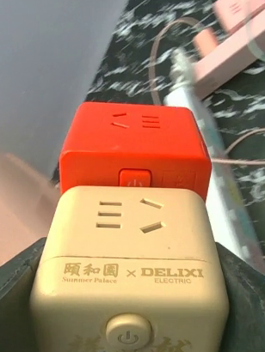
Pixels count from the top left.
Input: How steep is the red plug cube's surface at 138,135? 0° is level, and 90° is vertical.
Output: 51 degrees
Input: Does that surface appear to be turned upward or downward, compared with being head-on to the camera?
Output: up
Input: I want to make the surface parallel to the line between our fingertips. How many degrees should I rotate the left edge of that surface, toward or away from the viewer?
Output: turn it away from the viewer by 3 degrees
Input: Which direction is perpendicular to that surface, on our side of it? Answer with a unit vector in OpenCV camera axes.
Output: [0.05, -0.86, -0.52]
